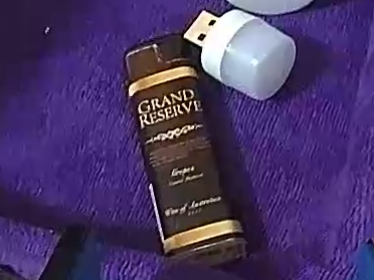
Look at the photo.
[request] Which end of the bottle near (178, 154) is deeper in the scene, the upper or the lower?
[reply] upper
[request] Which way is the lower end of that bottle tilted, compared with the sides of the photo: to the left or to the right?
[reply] right
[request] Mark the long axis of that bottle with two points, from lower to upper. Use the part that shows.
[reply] (209, 267) and (149, 40)
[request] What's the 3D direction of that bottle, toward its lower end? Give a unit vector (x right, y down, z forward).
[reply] [0.22, 0.83, -0.52]
